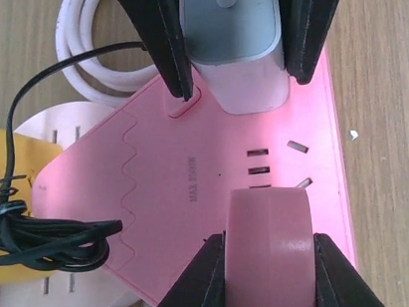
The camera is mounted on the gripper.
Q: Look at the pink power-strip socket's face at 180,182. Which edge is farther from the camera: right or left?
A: the left edge
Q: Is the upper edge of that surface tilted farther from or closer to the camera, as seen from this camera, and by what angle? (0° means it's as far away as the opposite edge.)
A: 6° farther from the camera
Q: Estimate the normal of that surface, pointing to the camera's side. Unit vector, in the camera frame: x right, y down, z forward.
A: (-0.30, -0.17, -0.94)
